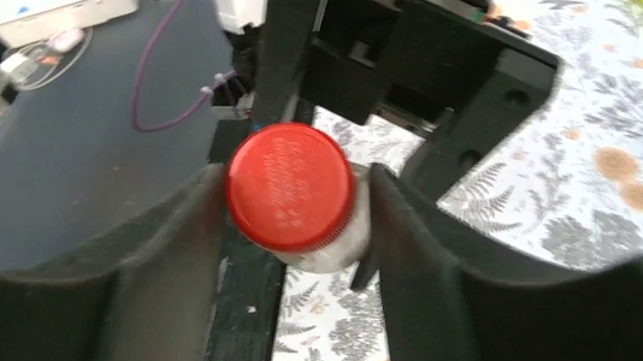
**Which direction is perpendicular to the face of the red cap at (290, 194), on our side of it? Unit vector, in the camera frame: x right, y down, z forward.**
[-0.14, -0.25, -0.96]

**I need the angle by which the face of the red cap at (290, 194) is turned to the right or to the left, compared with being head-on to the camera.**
left by 12°

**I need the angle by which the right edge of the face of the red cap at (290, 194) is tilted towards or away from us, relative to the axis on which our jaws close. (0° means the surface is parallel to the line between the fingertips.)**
towards by 10°

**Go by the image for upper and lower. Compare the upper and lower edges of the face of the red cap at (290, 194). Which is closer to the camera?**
lower

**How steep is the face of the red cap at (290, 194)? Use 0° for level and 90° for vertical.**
17°

